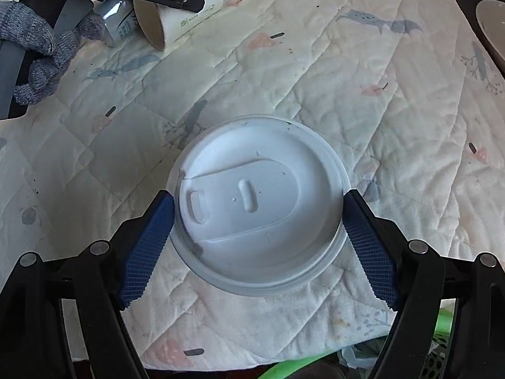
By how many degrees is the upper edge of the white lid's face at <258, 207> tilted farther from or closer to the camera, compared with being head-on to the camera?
7 deg farther from the camera
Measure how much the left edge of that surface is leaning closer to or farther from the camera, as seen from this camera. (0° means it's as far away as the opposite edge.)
2 deg farther from the camera
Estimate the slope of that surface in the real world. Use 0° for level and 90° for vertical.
10 deg
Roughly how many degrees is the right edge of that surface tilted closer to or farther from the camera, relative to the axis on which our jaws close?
2 deg closer to the camera
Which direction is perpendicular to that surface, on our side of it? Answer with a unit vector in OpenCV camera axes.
(-0.05, -0.18, -0.98)
